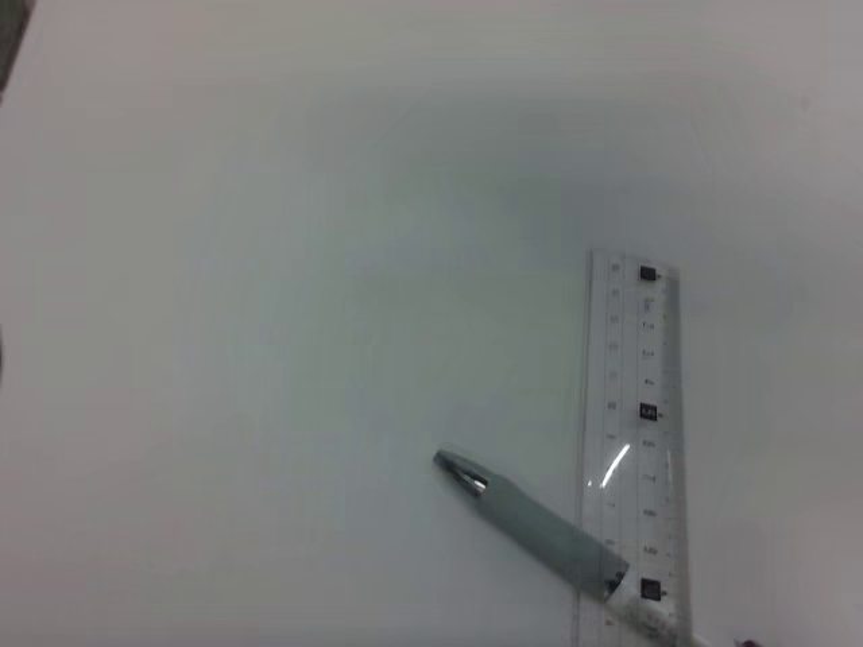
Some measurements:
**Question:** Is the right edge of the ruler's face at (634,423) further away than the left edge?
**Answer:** Yes.

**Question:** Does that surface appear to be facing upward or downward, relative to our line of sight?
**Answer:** Up.

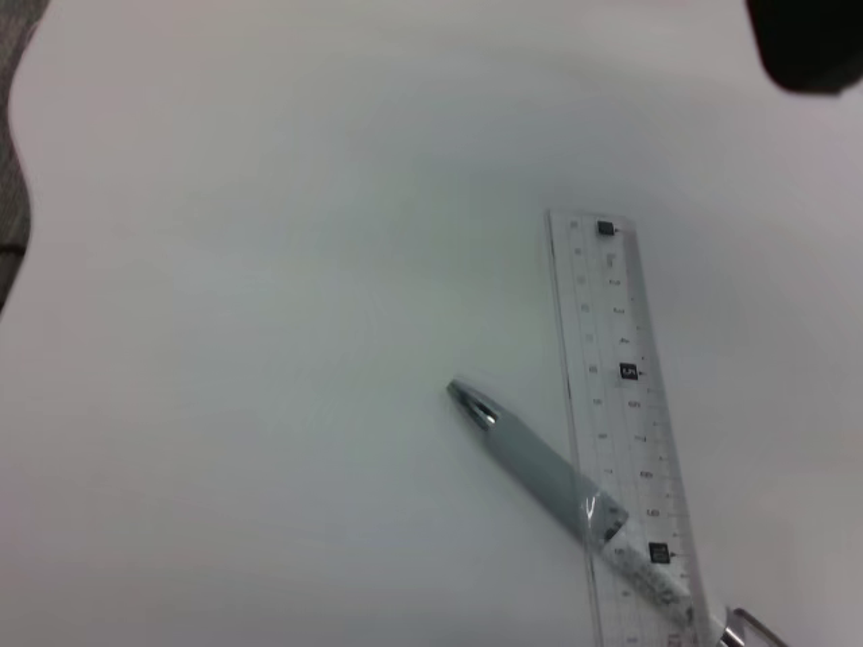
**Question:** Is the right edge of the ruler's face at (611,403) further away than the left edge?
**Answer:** Yes.

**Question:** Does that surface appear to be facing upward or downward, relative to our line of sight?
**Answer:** Up.

